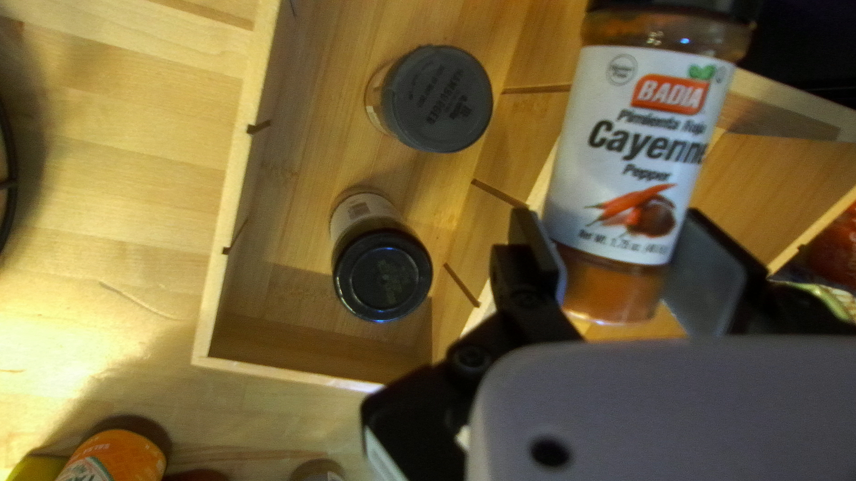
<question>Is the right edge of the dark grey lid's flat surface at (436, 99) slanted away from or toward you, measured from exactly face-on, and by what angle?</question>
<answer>13 deg away.</answer>
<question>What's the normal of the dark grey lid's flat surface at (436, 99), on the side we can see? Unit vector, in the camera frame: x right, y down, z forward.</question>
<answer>[0.20, 0.34, -0.92]</answer>
